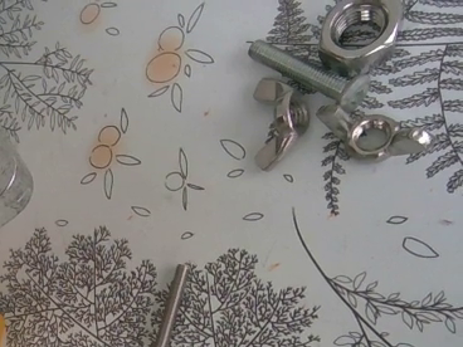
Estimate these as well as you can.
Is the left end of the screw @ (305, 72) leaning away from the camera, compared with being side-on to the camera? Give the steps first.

Ends: left (249, 46); right (362, 99)
Axis, right to left (right, down, forward): [-0.70, -0.51, 0.50]
Result: Yes

